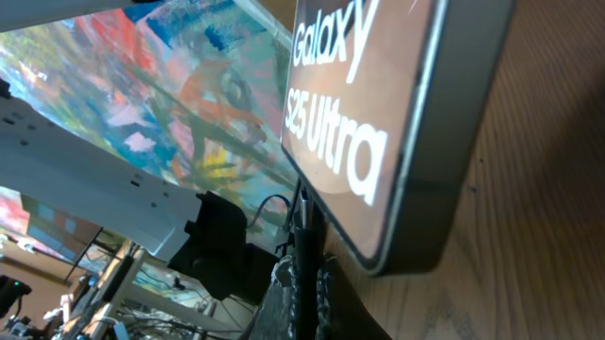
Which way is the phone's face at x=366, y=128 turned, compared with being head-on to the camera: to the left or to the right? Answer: Left
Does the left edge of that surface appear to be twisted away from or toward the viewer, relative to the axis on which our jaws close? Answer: Away
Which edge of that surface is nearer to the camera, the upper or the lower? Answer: Lower
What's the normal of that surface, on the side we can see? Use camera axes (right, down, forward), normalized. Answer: [-0.96, -0.10, -0.26]
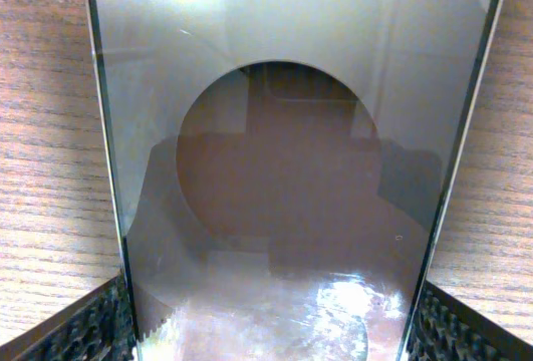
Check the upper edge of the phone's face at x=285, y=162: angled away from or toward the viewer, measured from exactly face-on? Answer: Toward
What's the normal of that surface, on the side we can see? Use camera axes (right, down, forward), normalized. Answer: [-0.03, 0.33, -0.94]
